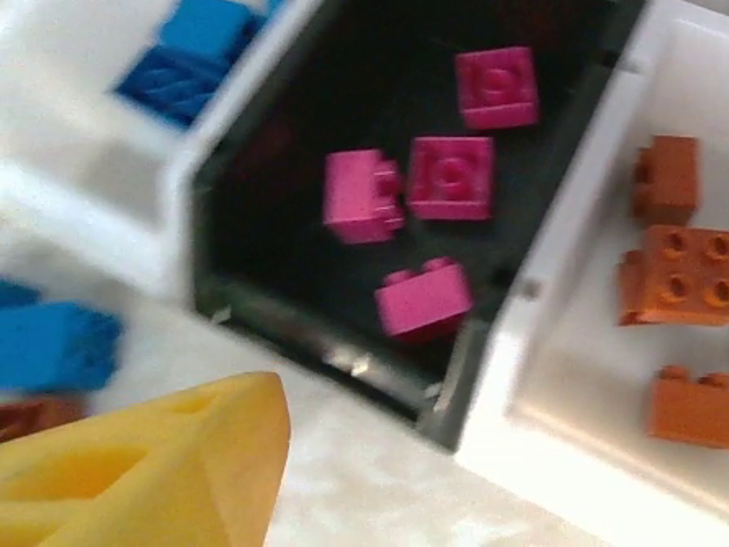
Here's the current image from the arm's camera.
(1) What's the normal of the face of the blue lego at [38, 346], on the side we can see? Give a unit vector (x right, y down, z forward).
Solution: x=-0.27, y=-0.26, z=-0.93
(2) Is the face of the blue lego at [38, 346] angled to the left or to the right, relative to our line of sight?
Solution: to the left
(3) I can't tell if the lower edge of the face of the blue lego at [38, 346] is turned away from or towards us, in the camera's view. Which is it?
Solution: towards us
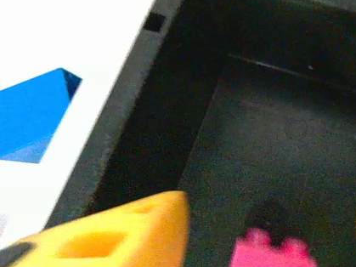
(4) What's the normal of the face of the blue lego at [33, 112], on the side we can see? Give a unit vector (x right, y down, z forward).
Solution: x=-0.28, y=-0.16, z=-0.95
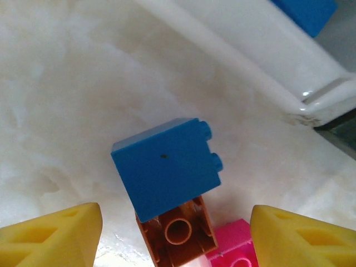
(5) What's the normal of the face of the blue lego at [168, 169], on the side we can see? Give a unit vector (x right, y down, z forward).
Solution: x=0.25, y=0.08, z=-0.96
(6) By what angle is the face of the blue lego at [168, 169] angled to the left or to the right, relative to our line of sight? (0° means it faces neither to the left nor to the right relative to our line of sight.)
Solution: to the right by 13°
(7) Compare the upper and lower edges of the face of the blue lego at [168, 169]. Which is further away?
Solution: the lower edge
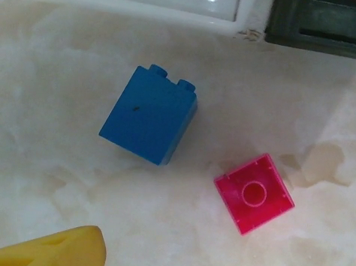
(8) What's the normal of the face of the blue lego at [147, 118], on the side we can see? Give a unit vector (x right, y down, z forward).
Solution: x=-0.08, y=-0.08, z=-0.99
